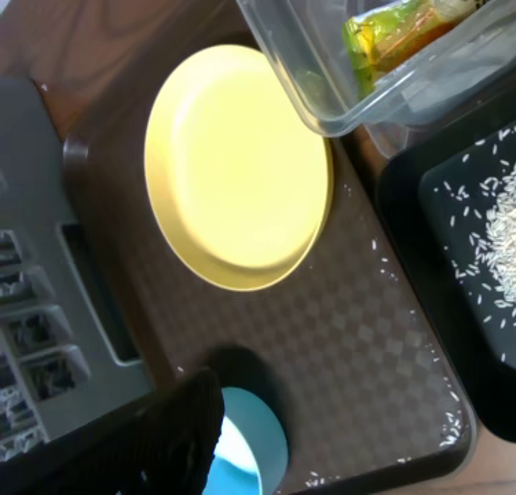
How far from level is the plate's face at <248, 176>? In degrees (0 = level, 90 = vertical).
1 degree

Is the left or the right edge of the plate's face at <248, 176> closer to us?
the right edge

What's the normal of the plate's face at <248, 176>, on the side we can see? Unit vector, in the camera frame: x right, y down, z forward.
x=-0.68, y=0.15, z=-0.72

